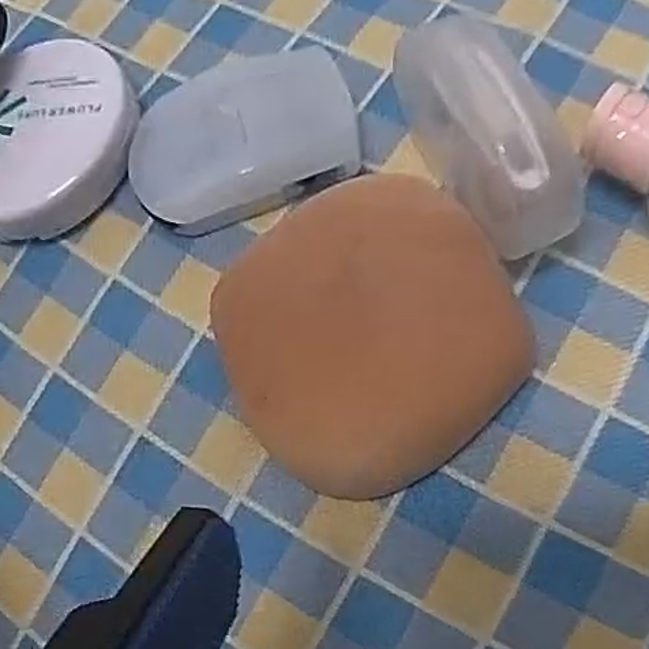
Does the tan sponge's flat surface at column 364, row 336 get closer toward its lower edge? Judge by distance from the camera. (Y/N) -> Y
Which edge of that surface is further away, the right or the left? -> left
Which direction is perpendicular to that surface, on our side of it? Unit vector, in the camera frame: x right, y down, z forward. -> (-0.21, -0.32, -0.92)
